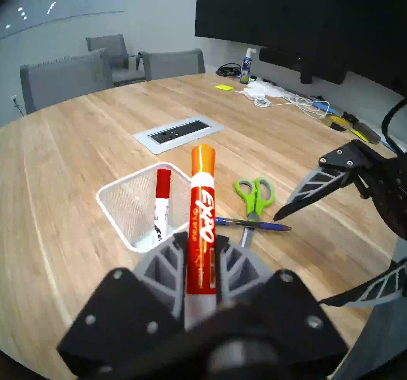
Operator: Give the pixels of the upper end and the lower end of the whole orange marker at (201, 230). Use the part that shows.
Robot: (202, 144) and (200, 328)
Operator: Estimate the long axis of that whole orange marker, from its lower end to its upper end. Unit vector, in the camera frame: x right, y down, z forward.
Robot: (0.01, -0.91, 0.42)
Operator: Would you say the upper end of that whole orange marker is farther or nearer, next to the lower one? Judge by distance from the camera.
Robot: Farther.
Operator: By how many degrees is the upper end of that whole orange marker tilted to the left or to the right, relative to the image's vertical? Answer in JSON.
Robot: {"direction": "right", "degrees": 1}
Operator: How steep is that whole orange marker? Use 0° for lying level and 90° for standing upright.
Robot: 21°.
